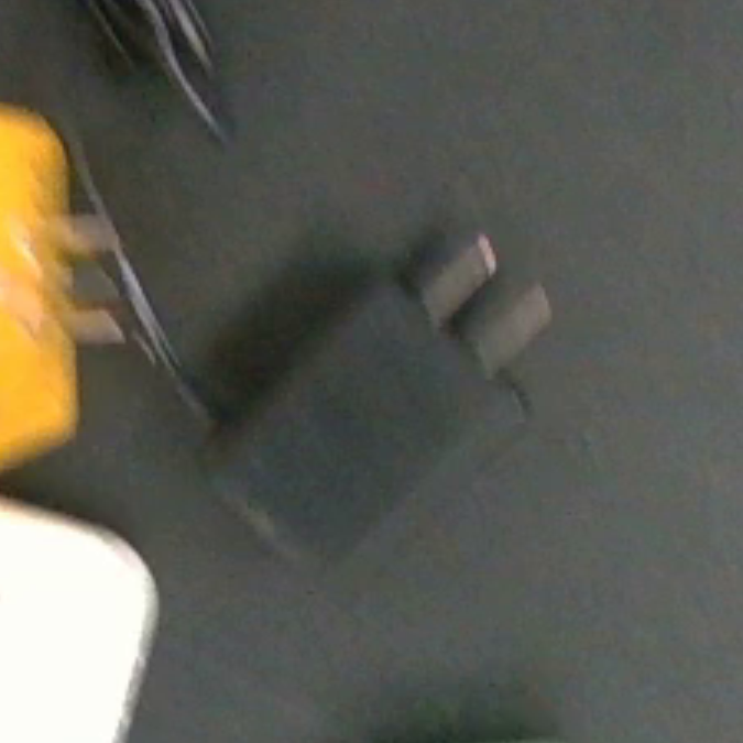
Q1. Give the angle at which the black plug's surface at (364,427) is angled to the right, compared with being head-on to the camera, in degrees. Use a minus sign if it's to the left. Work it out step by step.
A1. Normal (right, down, forward): [-0.08, 0.09, -0.99]
Result: -5

